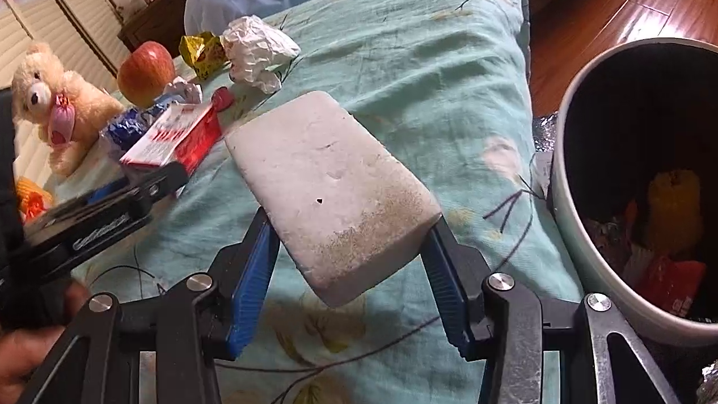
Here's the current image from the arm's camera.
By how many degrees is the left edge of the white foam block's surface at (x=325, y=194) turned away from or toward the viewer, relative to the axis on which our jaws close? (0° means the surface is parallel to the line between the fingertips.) away by 9°
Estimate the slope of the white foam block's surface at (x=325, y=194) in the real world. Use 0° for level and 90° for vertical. 17°
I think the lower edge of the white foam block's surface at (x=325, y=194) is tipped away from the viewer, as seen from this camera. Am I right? no
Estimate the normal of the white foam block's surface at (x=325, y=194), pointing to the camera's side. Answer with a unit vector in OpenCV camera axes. x=-0.12, y=-0.53, z=-0.84
